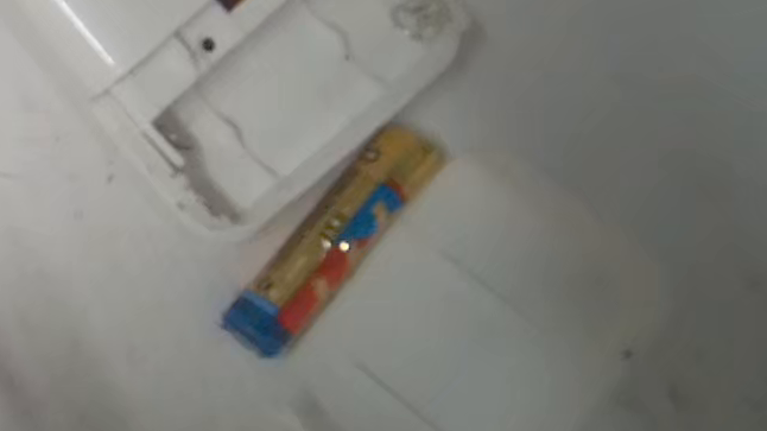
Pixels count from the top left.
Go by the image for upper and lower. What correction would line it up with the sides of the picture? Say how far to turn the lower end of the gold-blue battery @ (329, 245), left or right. Turn it right by 39°.
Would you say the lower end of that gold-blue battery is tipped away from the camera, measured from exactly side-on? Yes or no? No.
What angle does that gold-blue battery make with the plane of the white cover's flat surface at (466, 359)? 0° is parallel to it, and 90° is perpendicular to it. 1°.
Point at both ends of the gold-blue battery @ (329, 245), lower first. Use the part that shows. (245, 346) and (420, 134)
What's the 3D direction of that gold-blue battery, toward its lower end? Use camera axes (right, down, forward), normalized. [-0.56, 0.78, -0.28]
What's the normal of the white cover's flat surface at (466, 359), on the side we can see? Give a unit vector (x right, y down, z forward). [0.43, 0.01, -0.90]
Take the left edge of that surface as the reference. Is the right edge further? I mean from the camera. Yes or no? Yes.
